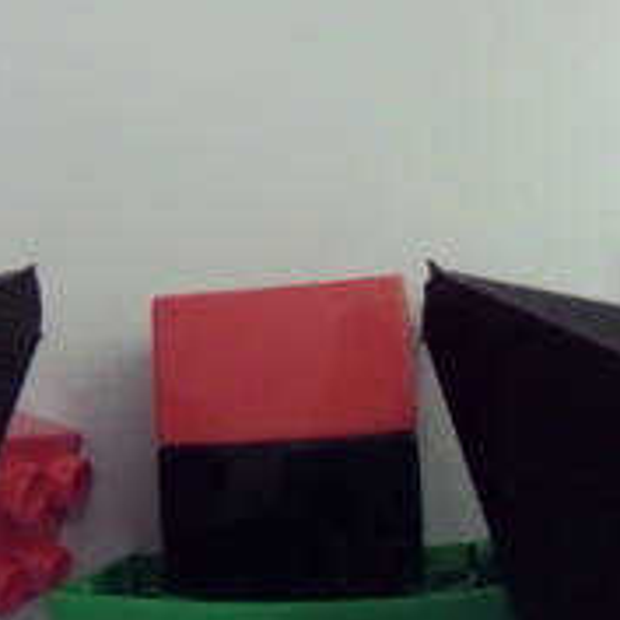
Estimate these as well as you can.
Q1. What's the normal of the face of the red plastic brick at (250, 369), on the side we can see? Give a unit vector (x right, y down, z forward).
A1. [-0.06, -0.09, -0.99]

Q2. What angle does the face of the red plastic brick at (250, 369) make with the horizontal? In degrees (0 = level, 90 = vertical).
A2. 4 degrees.

